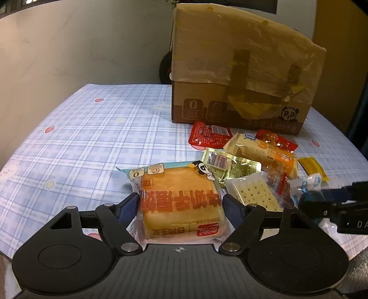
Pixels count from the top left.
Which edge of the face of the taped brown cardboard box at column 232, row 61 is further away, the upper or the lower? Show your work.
Normal (right, down, forward): (-0.03, 0.63, -0.78)
Result: lower
